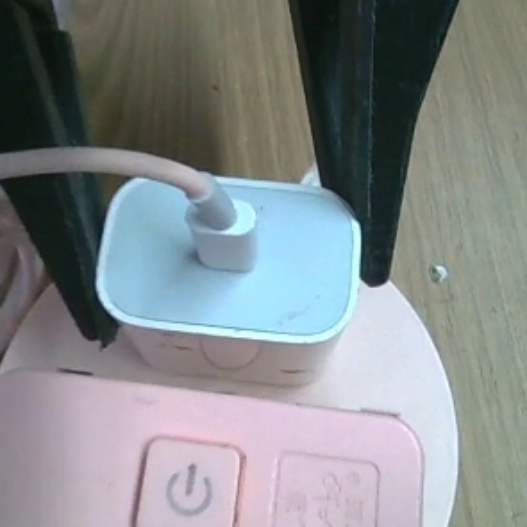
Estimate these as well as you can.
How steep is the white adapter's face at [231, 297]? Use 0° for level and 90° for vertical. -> 2 degrees.
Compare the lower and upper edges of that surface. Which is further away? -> The upper edge.
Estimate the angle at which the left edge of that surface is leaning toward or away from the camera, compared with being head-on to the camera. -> 0 degrees.
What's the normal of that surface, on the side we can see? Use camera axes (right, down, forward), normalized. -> [0.04, -0.29, -0.95]
